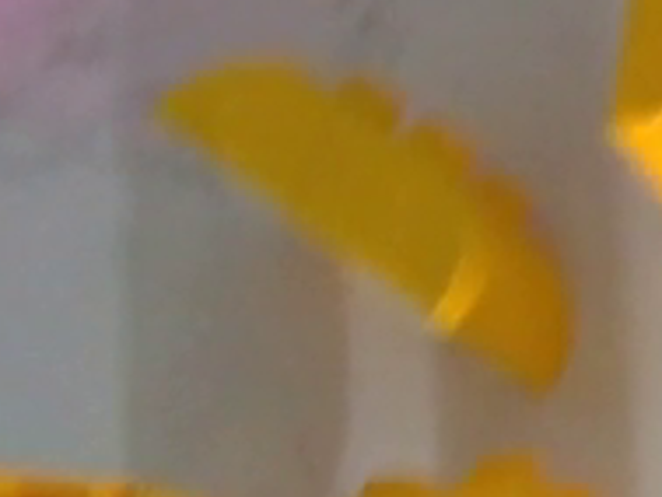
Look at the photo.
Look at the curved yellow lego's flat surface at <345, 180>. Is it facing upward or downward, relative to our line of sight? upward
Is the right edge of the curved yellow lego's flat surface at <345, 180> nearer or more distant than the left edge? nearer
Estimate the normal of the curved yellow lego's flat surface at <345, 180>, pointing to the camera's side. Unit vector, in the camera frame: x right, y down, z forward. x=-0.56, y=-0.41, z=-0.72
